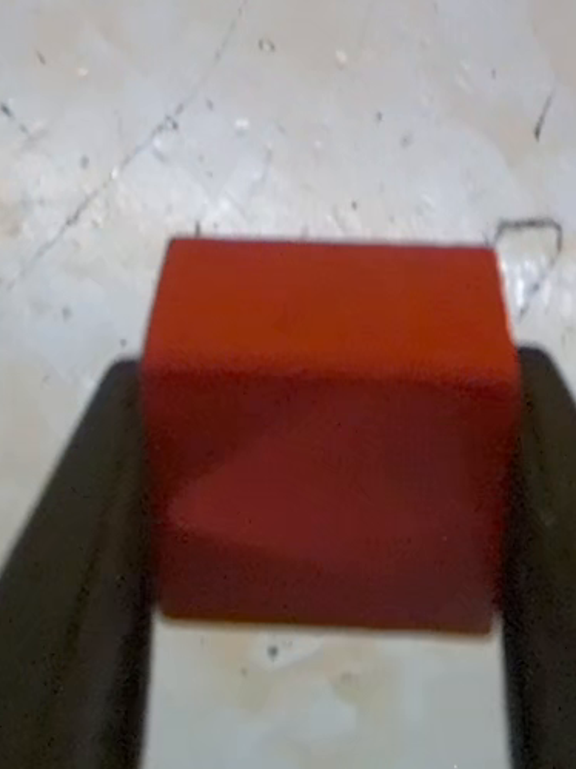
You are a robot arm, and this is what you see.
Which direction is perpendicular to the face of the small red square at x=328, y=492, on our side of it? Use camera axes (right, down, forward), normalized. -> x=-0.06, y=0.70, z=-0.71
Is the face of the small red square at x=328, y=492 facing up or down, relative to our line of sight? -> down
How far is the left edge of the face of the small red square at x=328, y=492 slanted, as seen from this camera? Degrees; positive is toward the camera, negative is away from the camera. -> -3
